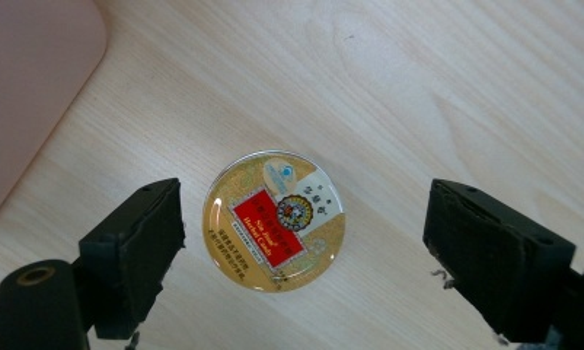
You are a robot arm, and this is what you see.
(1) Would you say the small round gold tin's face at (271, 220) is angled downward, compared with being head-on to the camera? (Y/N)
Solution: Y
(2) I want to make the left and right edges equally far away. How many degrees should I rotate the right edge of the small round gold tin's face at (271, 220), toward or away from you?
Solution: turn it toward me by 4°
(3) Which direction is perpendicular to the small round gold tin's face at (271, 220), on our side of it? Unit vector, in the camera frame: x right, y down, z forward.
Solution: x=0.13, y=0.12, z=-0.98
